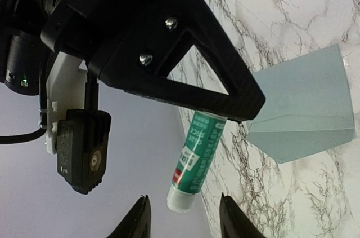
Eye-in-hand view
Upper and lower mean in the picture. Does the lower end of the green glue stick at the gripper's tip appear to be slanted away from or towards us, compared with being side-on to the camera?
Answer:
away from us
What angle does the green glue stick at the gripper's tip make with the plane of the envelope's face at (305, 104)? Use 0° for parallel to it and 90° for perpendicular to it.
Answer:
25 degrees
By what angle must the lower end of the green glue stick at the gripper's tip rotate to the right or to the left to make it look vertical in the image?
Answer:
turn it to the right by 18 degrees
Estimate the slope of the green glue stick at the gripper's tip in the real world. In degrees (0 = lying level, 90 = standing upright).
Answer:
25 degrees
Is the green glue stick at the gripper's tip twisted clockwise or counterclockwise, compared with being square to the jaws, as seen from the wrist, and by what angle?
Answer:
clockwise by 18 degrees
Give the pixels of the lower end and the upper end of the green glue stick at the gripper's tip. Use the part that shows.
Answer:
(177, 212) and (210, 113)
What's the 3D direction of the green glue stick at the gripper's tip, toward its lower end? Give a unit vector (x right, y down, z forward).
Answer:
(-0.28, 0.95, 0.15)
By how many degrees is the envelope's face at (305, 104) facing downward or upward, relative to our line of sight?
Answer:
downward by 13 degrees
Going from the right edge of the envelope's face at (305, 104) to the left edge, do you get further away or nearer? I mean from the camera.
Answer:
further away
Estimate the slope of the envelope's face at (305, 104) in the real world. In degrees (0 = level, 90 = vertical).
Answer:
1 degree
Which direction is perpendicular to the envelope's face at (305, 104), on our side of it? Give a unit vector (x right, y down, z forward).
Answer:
(-0.90, 0.23, -0.37)
